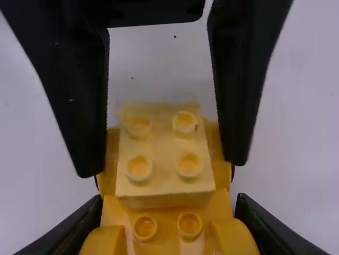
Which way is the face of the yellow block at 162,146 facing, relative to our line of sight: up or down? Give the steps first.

Normal (right, down, forward): x=-0.01, y=-0.53, z=-0.85
Result: Up

